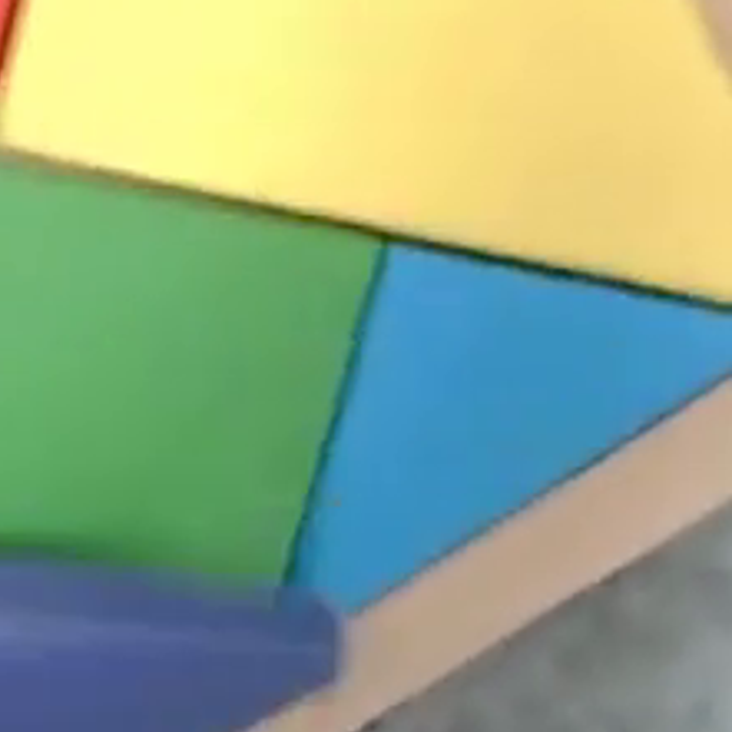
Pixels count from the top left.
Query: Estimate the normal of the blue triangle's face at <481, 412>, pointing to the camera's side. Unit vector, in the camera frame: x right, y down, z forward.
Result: (0.49, 0.20, -0.85)
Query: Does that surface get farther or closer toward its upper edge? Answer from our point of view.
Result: Closer
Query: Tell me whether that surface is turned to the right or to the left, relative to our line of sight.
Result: To the right
